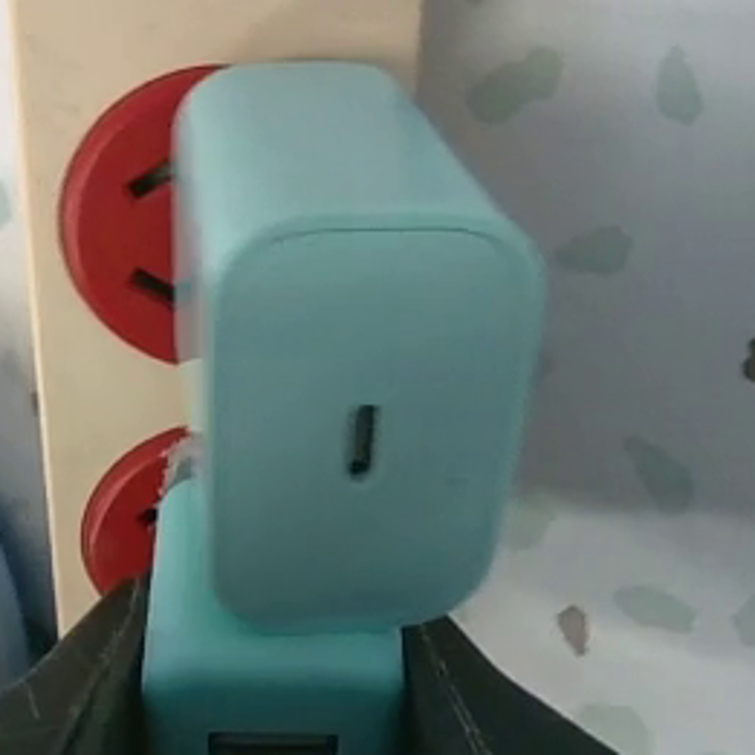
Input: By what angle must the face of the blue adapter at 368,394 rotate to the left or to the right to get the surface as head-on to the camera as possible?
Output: turn it 7° to the left
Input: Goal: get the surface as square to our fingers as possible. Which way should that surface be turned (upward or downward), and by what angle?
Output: turn it 14° downward
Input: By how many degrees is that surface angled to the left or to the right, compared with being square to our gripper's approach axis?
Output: 2° to the right
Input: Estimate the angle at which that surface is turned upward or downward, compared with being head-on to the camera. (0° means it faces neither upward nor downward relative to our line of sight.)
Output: 32° downward
